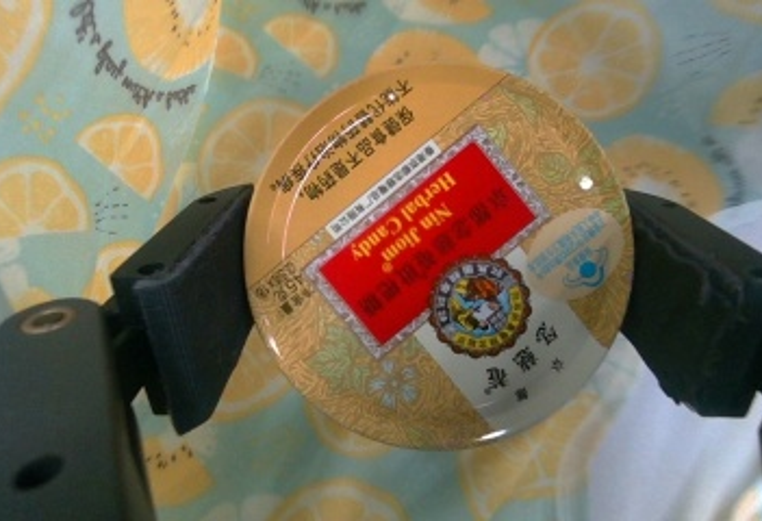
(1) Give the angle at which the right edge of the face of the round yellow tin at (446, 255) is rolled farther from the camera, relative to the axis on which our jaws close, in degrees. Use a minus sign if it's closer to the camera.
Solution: 0
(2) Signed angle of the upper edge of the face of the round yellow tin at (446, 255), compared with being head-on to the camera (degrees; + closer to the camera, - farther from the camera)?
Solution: -1
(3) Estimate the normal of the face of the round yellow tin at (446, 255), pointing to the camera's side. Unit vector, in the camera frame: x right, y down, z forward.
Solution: (-0.04, -0.01, -1.00)
